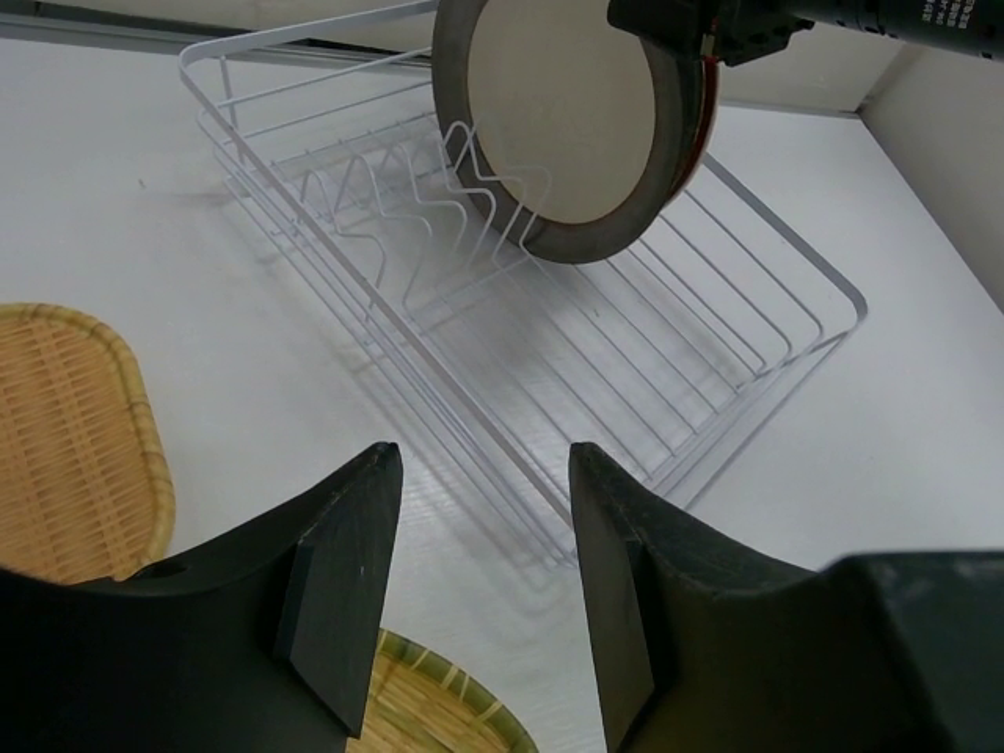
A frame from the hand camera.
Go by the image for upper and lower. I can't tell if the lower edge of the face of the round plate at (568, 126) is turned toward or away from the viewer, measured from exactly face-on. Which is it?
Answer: away from the viewer
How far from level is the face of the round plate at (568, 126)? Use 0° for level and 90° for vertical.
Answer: 85°
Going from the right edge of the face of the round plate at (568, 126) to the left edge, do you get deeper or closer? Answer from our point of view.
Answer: deeper
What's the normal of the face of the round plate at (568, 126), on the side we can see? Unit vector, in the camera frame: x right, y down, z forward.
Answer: x=-0.67, y=0.44, z=-0.60
